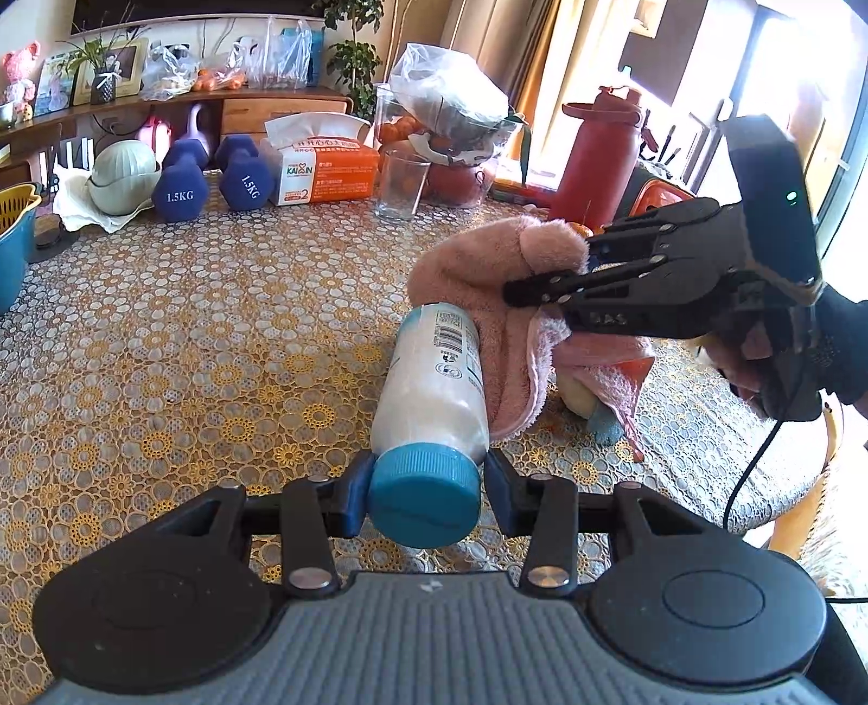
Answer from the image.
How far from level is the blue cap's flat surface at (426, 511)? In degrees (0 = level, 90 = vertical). 69°
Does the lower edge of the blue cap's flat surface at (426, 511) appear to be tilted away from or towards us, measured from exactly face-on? away
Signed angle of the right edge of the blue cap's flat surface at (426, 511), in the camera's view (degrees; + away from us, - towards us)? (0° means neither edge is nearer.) -2
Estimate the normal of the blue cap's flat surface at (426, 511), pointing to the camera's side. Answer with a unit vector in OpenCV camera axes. (0.00, 0.32, -0.95)
